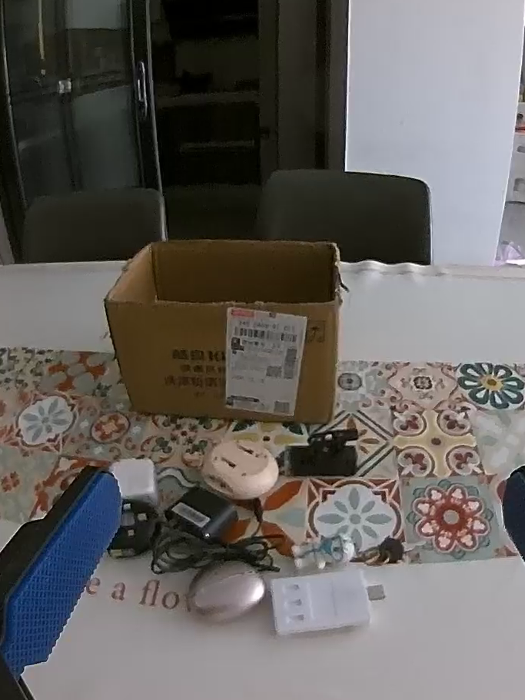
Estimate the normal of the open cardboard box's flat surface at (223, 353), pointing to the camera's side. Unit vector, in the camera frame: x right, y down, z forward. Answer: [-0.12, 0.58, -0.80]
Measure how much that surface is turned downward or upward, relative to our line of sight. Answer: 37° down.
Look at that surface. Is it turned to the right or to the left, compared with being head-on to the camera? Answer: Left.
